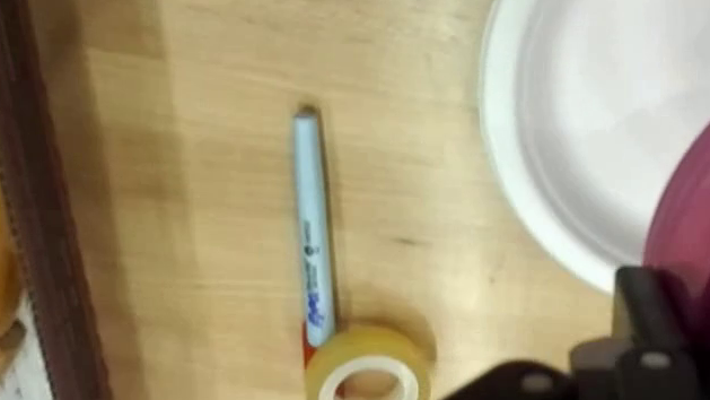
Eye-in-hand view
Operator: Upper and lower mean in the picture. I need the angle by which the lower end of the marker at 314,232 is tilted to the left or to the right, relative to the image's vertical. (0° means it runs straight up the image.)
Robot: 4° to the right.
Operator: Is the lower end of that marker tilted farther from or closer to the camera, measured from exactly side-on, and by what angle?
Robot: 26° farther from the camera.
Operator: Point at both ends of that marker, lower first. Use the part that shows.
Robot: 322,356 and 305,109
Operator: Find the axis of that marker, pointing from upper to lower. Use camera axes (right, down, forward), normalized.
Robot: (0.04, 0.92, 0.40)
